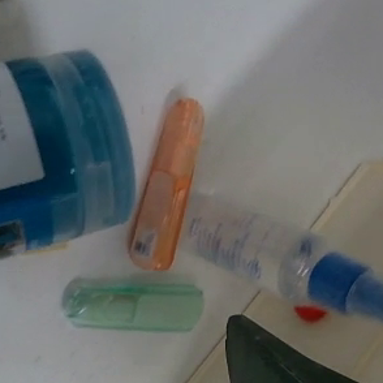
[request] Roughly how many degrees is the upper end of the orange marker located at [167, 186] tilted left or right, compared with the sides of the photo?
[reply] Right by 14°
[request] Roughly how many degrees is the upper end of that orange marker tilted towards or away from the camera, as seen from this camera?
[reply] Away from the camera by 4°
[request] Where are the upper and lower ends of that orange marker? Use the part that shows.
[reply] [188, 98] and [147, 269]
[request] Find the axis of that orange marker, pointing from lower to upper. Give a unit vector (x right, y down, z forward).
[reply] [0.23, -0.97, 0.07]
